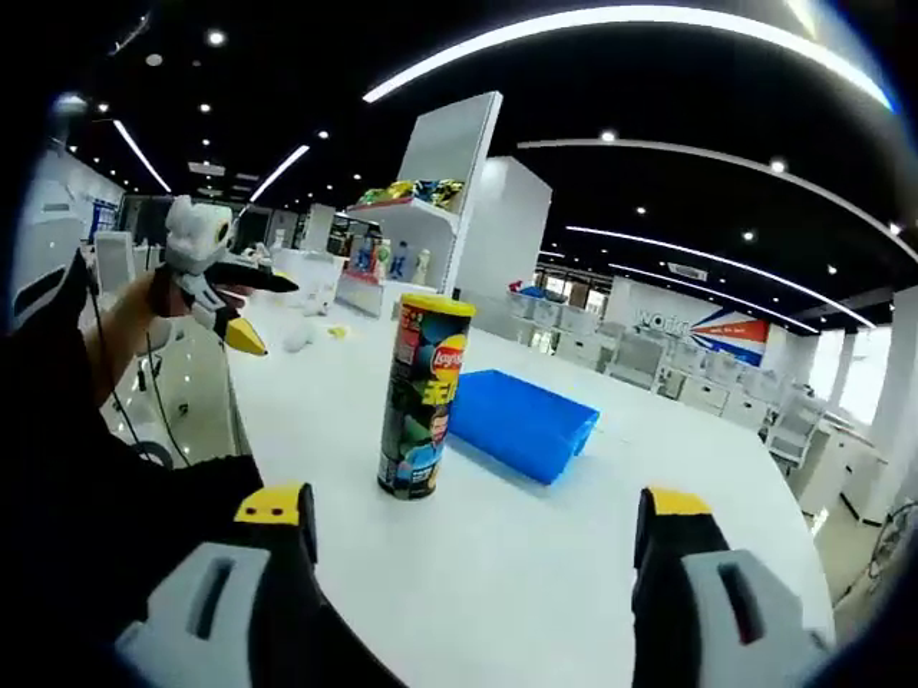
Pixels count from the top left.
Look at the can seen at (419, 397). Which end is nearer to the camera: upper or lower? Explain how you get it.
Ends: upper (438, 295); lower (404, 499)
Axis, lower to upper (right, down, forward): (0.20, -0.95, -0.23)
Result: The upper end
